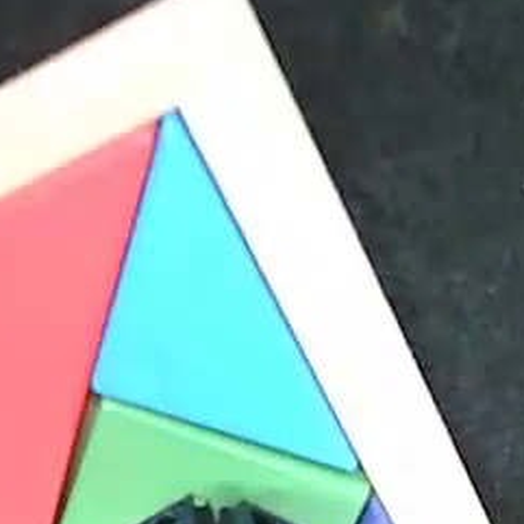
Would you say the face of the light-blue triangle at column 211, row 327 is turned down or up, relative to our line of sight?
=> Down.
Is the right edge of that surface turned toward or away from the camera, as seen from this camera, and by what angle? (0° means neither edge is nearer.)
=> Toward by 4°.
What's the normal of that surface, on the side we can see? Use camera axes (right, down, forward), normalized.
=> (-0.01, 0.34, -0.94)
